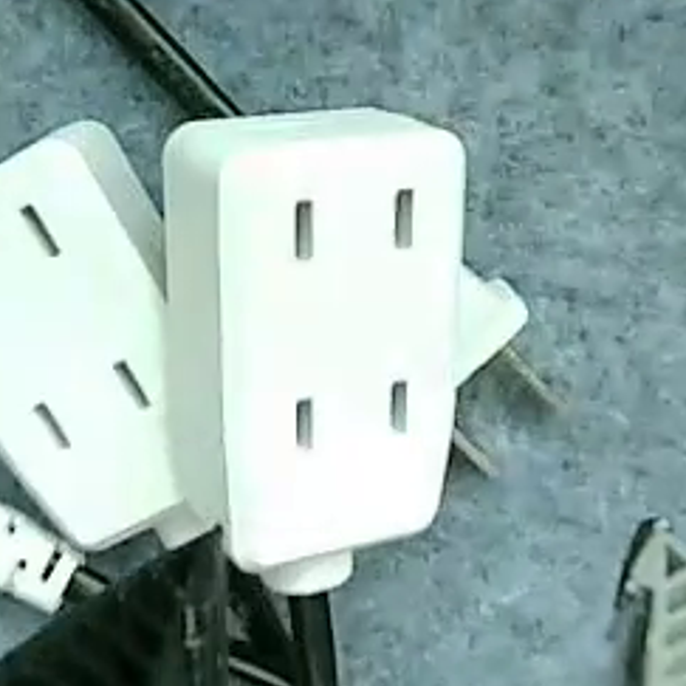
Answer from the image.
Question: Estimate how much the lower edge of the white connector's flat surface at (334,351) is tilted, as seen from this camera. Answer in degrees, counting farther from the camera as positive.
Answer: 14

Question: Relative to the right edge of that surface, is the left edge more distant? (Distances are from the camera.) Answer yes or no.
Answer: no

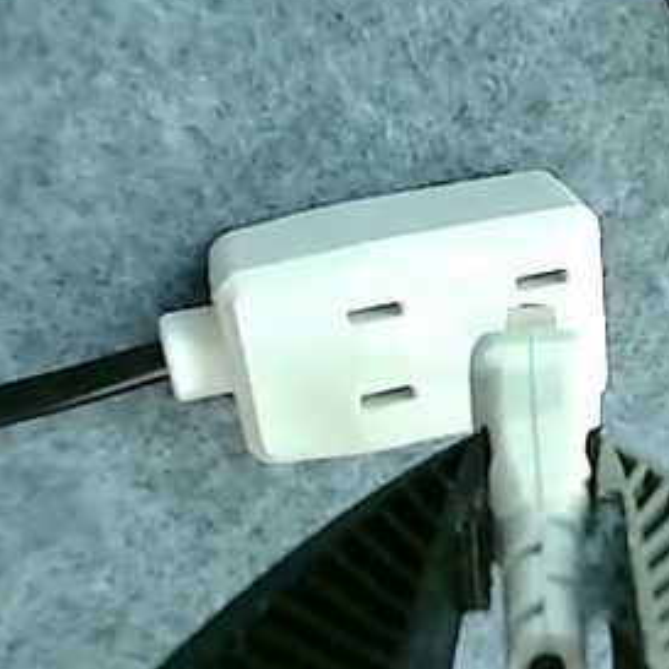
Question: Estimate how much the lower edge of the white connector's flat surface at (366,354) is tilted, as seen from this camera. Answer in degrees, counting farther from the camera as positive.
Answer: 23

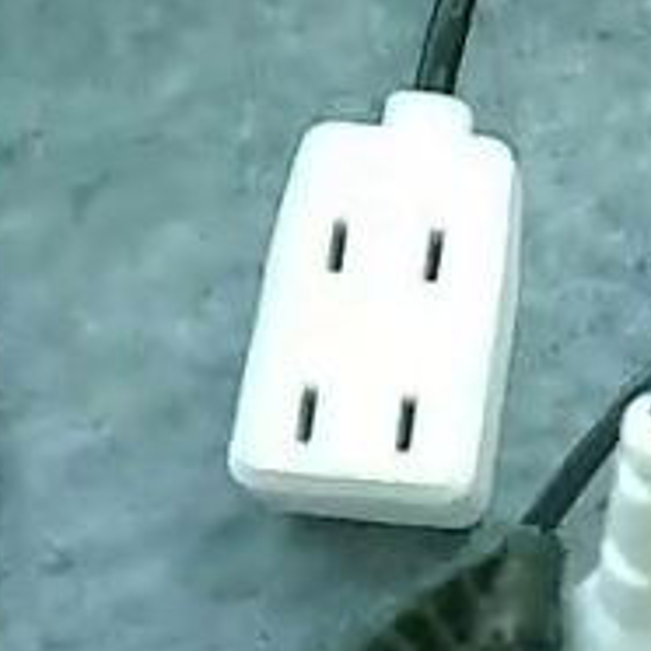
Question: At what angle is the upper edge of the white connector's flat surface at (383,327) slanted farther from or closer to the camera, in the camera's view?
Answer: farther from the camera by 21 degrees

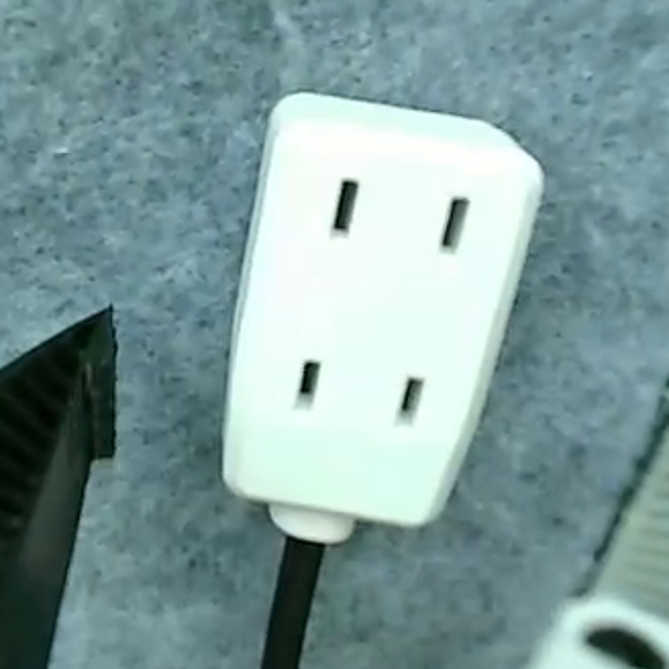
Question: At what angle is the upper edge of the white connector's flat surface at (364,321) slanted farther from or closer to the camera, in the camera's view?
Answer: closer to the camera by 22 degrees

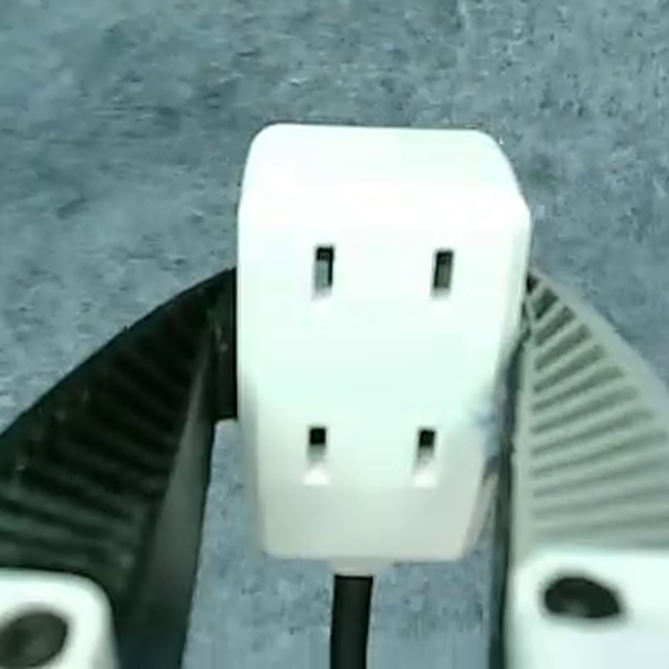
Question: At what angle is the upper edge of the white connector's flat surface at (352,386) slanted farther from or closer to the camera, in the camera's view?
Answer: closer to the camera by 38 degrees

